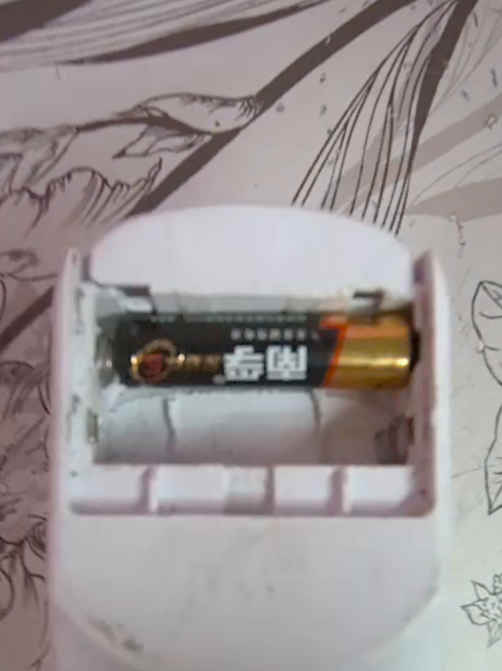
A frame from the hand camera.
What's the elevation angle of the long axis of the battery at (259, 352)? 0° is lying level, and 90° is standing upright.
3 deg.

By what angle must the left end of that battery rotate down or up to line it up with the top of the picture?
0 deg.

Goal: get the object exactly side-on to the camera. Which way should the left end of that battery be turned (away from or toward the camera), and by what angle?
0 deg.

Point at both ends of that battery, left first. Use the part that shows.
(104, 353) and (415, 351)

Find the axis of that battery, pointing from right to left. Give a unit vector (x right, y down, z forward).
x=-1.00, y=0.01, z=0.01

